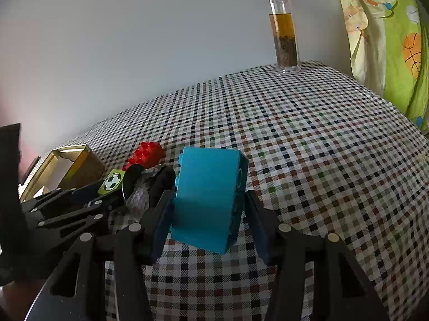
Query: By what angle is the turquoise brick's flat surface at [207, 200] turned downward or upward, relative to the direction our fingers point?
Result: 27° upward
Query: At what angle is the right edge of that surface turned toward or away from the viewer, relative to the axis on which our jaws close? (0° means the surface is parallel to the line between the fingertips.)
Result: 21° toward the viewer
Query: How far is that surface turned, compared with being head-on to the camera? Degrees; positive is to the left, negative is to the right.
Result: 21
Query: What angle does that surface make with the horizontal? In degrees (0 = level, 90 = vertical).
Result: 34°
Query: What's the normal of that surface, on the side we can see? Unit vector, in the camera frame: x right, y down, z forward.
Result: [-0.32, -0.14, -0.94]
